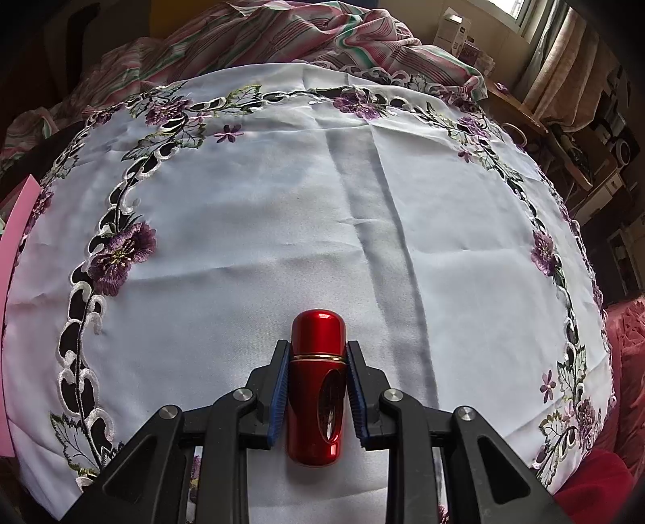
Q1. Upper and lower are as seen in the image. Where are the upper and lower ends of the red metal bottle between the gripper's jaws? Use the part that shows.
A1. (x=320, y=309) and (x=310, y=466)

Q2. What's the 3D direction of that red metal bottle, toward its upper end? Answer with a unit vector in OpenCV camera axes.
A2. (0.05, -0.91, 0.42)

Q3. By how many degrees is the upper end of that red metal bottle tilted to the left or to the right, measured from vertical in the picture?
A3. to the right by 4°

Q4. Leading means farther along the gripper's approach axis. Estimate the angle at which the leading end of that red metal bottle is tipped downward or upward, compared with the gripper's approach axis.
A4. upward by 55°

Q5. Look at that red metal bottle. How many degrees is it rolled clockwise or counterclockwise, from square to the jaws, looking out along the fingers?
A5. clockwise by 4°

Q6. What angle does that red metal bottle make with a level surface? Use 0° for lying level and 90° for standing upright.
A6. 3°

